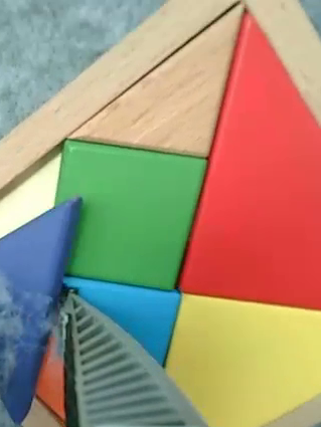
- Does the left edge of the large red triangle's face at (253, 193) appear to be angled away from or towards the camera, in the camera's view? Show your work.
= Normal (right, down, forward): (0.25, 0.23, -0.94)
Result: towards
